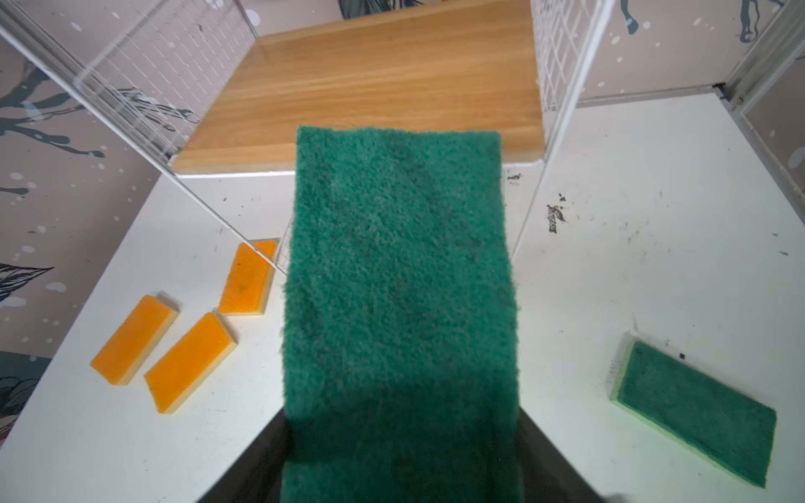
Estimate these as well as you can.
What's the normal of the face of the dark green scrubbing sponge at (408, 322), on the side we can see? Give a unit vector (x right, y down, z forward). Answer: (0.05, -0.16, -0.99)
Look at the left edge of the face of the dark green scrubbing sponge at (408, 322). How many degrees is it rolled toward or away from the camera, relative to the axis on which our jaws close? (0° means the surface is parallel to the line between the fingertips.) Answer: 2 degrees toward
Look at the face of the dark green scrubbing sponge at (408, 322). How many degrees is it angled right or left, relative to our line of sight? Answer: 4 degrees right
